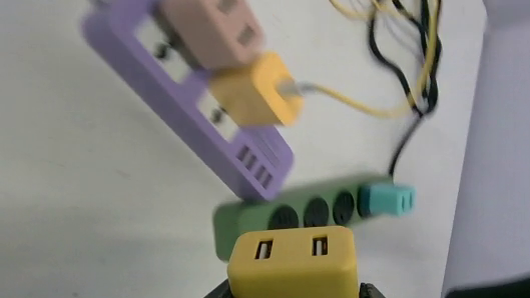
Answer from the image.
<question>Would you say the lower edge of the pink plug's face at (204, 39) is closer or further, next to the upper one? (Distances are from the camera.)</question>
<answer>further</answer>
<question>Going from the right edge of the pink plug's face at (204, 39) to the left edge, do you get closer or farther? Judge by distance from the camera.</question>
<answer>farther</answer>
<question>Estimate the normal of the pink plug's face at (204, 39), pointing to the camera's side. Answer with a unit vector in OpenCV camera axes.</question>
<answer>[-0.46, 0.74, -0.49]</answer>
